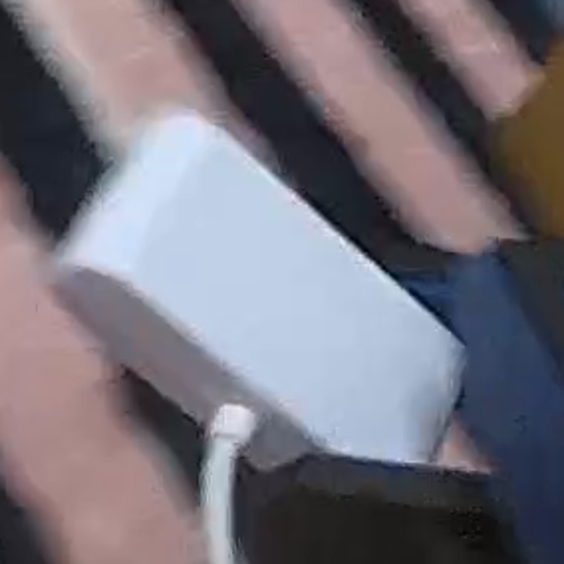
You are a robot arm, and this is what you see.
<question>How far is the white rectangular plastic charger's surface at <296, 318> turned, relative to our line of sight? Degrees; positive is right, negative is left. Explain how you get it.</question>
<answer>Normal (right, down, forward): (0.56, -0.19, -0.81)
Result: 35</answer>
